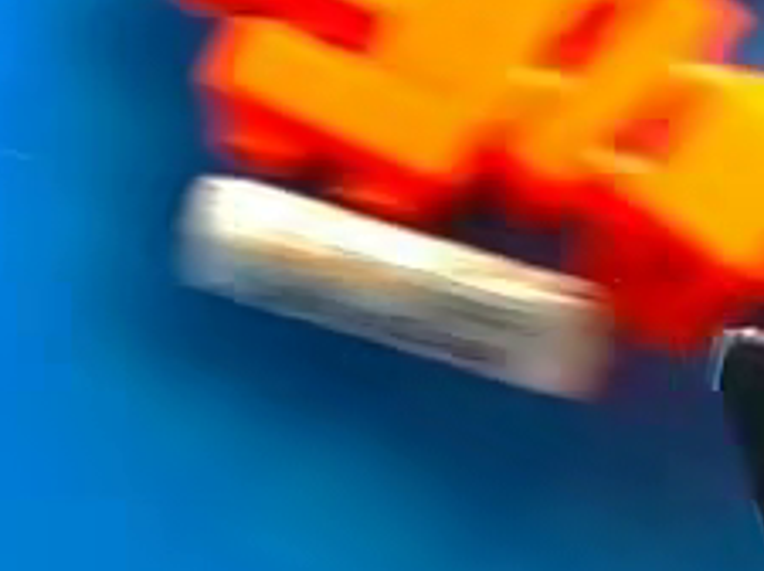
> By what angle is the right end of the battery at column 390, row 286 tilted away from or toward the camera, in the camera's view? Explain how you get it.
Ends: right column 608, row 353; left column 178, row 222
Axis, left to right (right, down, forward): (0.95, 0.30, -0.02)
Result: 1 degree toward the camera.
